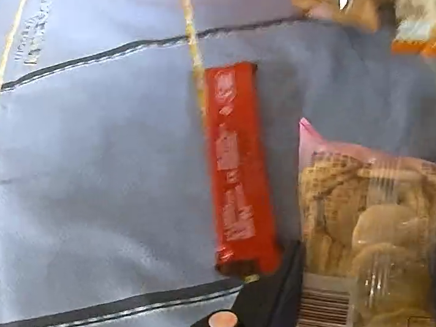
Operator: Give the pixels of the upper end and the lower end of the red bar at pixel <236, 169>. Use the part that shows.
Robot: <225, 63> and <254, 274>
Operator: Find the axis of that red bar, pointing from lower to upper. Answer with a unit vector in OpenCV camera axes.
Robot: x=-0.09, y=-0.85, z=0.52
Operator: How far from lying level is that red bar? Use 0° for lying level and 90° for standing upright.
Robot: 1°.
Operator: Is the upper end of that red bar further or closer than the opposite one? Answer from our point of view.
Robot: Further.
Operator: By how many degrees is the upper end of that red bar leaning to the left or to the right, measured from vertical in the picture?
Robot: Left by 8°.
